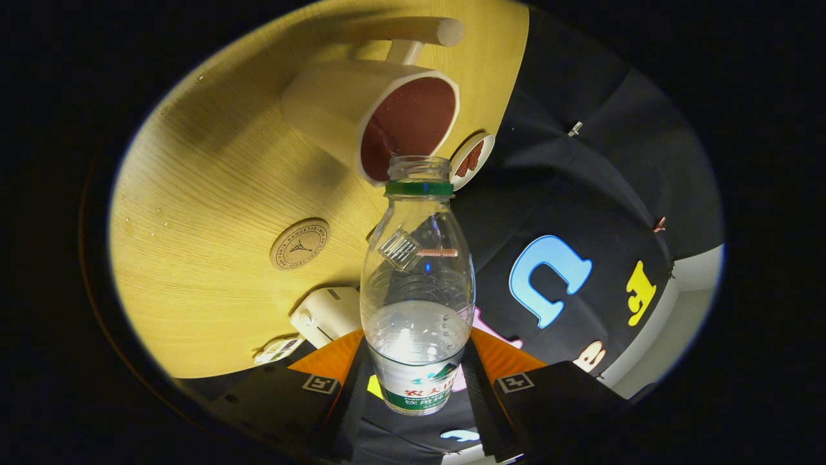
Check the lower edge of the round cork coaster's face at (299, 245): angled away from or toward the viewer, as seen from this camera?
Away
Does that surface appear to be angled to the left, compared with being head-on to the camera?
No
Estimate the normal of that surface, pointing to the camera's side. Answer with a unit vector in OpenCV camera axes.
x=0.80, y=0.53, z=-0.28
